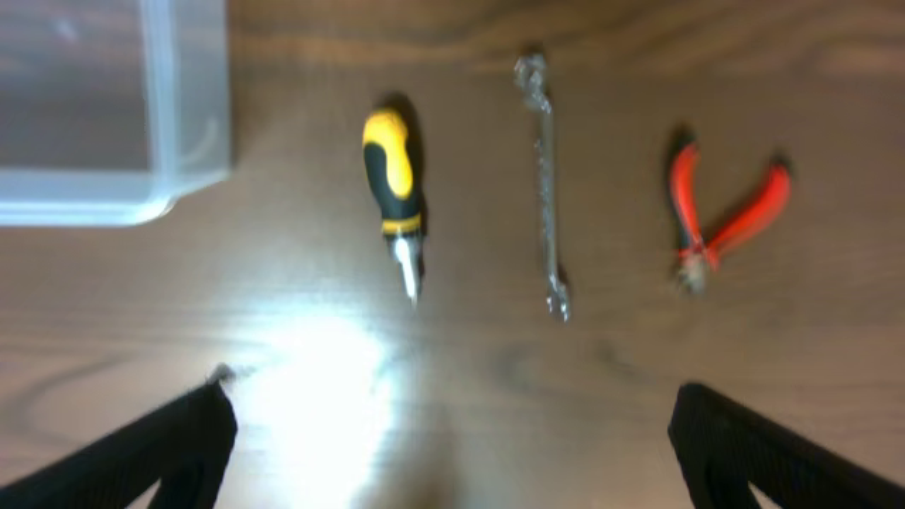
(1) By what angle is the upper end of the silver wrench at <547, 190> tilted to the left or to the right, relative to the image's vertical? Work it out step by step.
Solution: Ends: upper <537, 52>; lower <555, 320>
Result: left by 4°
